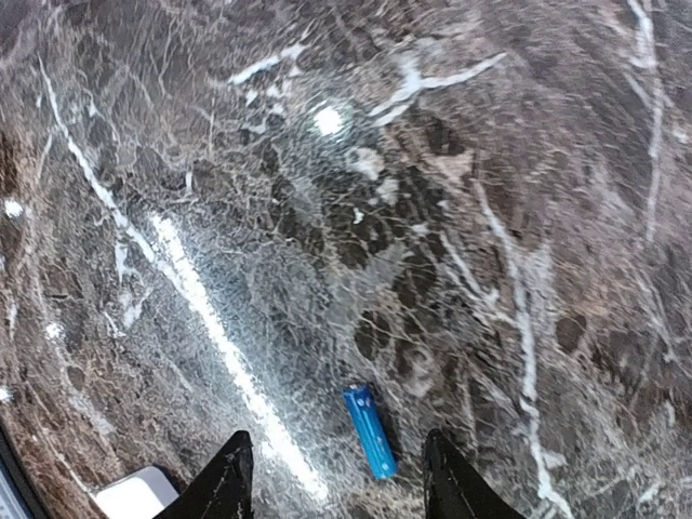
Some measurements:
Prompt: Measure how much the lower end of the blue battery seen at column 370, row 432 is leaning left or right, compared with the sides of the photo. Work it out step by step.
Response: Ends: lower column 388, row 478; upper column 353, row 385
Result: Right by 20°.

